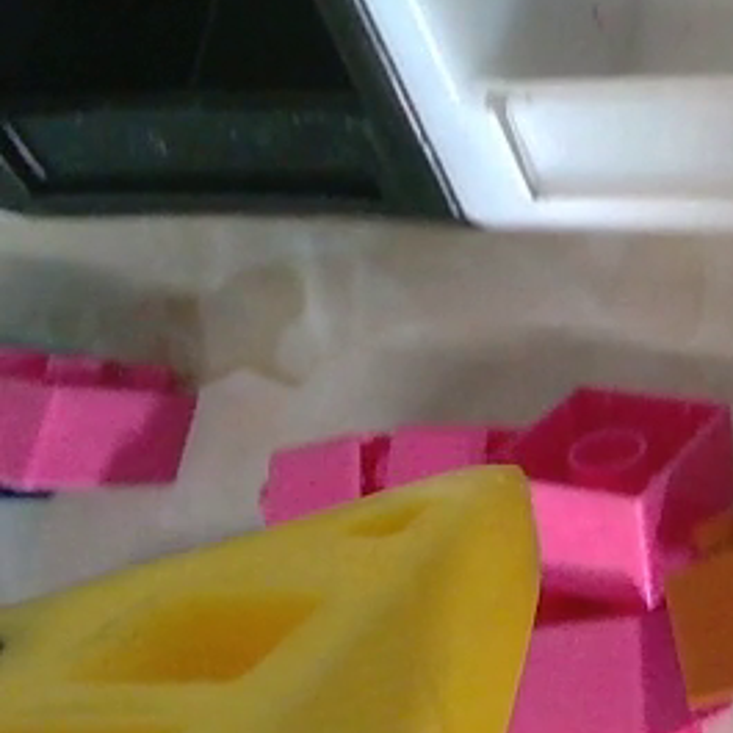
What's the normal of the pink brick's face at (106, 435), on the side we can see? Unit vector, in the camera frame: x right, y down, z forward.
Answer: [0.70, 0.15, -0.70]
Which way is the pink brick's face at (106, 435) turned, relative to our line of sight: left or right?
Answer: Right
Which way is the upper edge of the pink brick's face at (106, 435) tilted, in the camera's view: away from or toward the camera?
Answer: Toward the camera
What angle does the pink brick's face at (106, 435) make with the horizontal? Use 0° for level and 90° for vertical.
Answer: 87°
